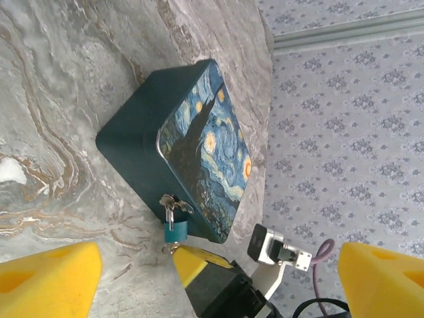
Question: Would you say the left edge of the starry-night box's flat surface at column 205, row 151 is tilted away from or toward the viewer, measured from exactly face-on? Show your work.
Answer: Normal (right, down, forward): x=0.87, y=0.04, z=-0.49
Result: Toward

